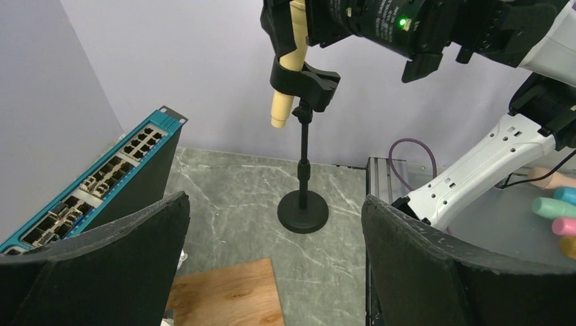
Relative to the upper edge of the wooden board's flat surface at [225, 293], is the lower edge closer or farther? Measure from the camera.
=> closer
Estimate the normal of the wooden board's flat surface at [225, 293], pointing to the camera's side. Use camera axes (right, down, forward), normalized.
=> x=-0.01, y=-0.74, z=-0.67
